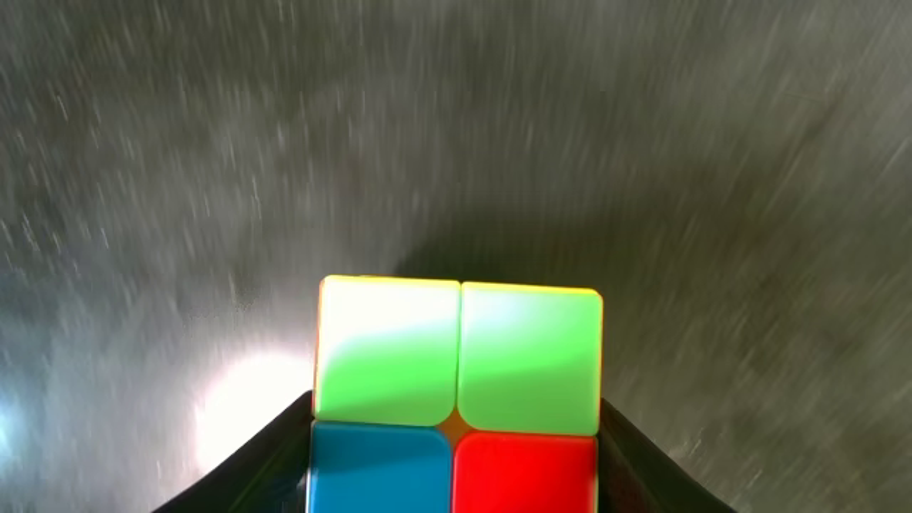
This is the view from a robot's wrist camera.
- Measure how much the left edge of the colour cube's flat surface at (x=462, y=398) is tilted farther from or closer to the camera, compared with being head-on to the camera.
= closer by 2 deg
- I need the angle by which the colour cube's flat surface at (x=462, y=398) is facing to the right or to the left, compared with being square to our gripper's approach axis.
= right by 1 deg
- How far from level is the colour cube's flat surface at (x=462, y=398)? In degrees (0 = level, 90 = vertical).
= 6 deg
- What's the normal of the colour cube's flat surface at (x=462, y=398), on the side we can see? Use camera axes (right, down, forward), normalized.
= [0.01, -0.17, -0.98]
